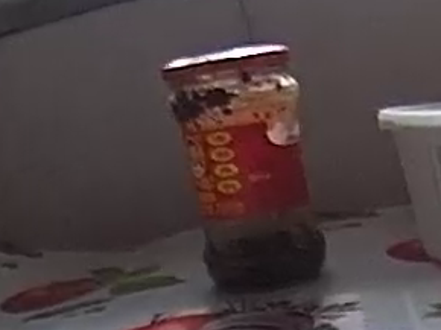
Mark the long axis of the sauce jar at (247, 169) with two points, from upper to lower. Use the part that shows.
(223, 49) and (270, 291)

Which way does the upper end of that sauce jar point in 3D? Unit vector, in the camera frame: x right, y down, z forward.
(-0.18, -0.98, -0.12)

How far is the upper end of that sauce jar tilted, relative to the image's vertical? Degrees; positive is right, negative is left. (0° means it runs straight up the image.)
-11

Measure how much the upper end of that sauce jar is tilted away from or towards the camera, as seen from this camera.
7 deg towards.

